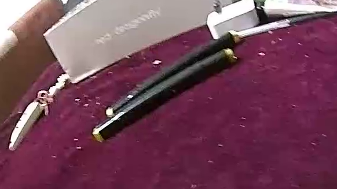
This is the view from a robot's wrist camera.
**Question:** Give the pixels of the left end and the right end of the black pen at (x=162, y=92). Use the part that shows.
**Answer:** (x=94, y=138) and (x=234, y=53)

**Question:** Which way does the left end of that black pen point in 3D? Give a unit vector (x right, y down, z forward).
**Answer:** x=-0.87, y=0.47, z=0.15

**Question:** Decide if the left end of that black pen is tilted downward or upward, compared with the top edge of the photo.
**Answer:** Down.

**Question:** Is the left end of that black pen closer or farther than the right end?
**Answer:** Farther.

